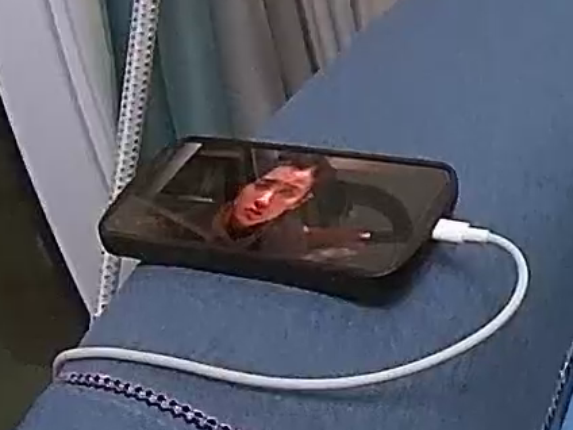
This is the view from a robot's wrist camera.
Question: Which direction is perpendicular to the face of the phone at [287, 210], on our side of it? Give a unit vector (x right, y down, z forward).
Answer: (-0.22, -0.80, -0.56)

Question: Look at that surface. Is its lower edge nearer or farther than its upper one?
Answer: Nearer.

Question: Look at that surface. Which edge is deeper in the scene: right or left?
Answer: Left.

